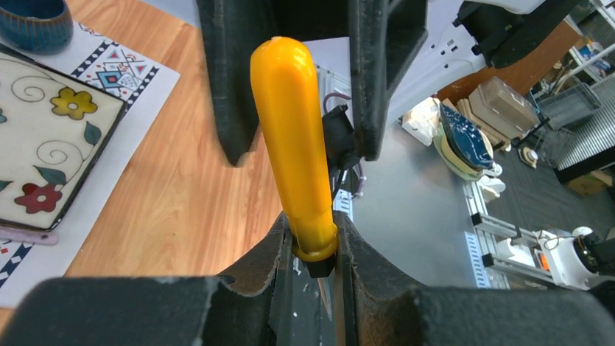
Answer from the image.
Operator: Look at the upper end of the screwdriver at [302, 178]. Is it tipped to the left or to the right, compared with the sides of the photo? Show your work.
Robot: Ends: upper [273, 37]; lower [330, 318]
Result: to the left
